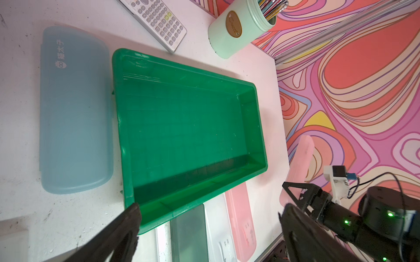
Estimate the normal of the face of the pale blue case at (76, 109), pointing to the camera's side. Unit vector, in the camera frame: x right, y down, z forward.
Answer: (0.64, -0.12, -0.76)
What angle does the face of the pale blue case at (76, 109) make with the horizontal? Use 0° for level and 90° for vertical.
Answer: 0°.
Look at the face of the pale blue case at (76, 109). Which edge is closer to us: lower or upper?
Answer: The lower edge.
